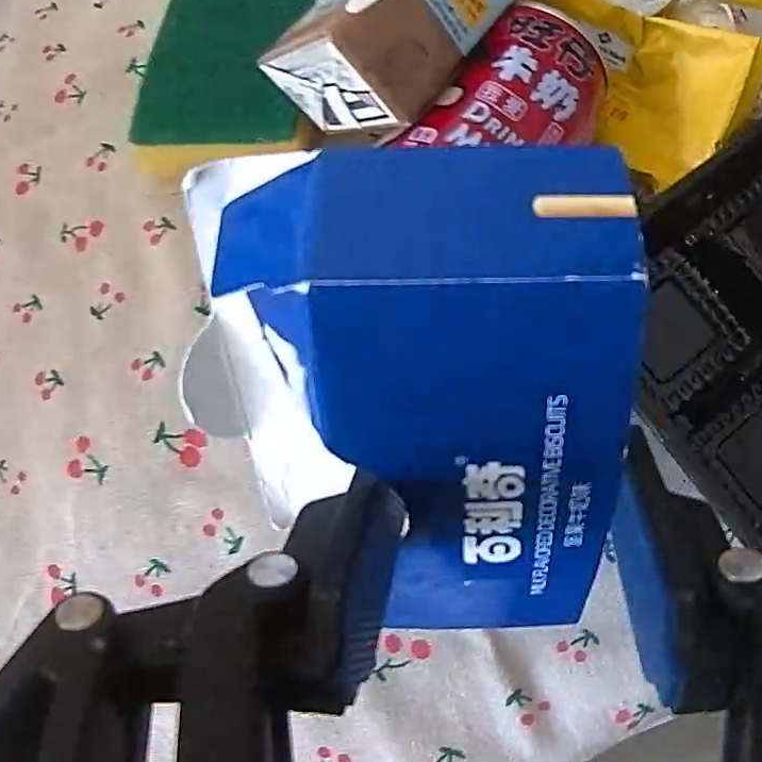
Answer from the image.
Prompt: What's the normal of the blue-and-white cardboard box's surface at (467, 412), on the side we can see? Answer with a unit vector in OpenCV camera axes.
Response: (-0.10, 0.61, -0.79)

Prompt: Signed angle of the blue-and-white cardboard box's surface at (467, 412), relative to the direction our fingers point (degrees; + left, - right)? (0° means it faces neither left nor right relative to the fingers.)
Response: -3

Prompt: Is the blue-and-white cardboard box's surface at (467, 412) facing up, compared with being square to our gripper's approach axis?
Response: no

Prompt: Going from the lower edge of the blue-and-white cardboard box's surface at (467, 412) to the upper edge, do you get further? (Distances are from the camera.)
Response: no

